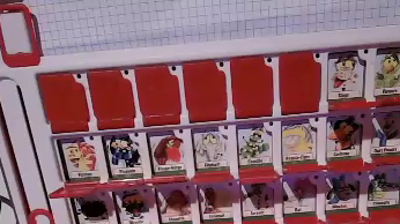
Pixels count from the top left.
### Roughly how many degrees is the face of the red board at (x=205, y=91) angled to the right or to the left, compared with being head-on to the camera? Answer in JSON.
{"direction": "left", "degrees": 3}

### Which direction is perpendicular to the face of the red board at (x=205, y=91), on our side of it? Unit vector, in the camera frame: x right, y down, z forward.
[-0.07, 0.04, -1.00]

